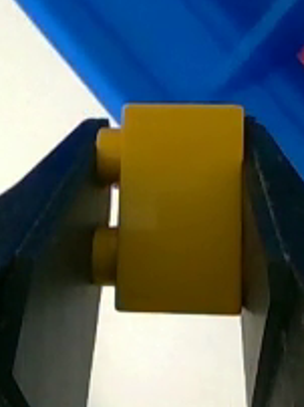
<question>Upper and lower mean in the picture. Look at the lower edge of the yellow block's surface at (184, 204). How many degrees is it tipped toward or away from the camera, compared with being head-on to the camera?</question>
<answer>0°</answer>
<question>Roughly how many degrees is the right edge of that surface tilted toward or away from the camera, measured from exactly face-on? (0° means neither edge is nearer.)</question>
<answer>4° toward</answer>
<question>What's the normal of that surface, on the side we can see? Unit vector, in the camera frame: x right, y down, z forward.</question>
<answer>x=-0.12, y=-0.01, z=-0.99</answer>
